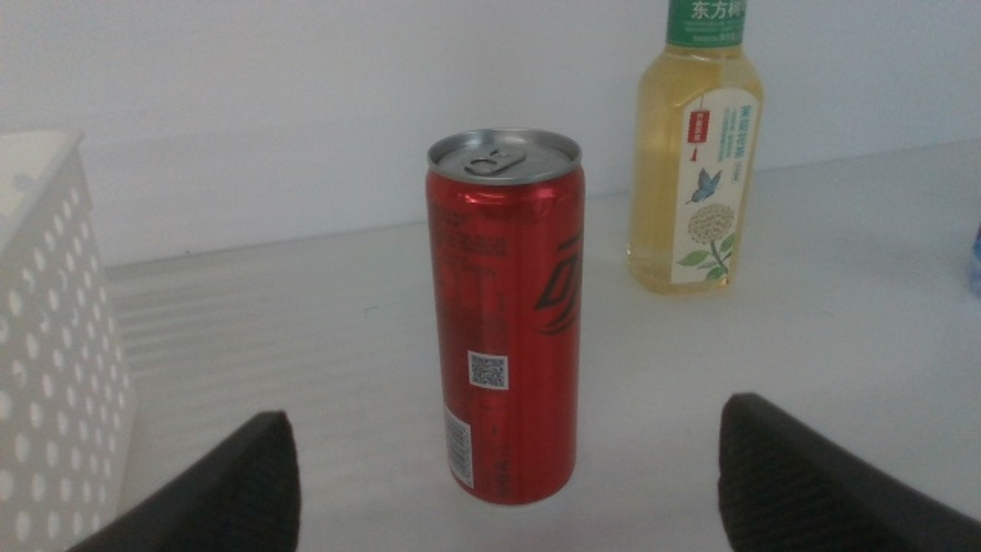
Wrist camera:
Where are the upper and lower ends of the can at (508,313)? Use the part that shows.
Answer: (505,128) and (511,505)
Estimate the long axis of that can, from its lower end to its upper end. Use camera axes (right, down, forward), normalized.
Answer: [-0.03, -0.85, -0.52]
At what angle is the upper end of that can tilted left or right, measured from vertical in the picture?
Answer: 1° left
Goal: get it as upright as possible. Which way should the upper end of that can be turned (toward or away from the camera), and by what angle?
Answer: Turn it 4° away from the camera
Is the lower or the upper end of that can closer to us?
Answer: Upper
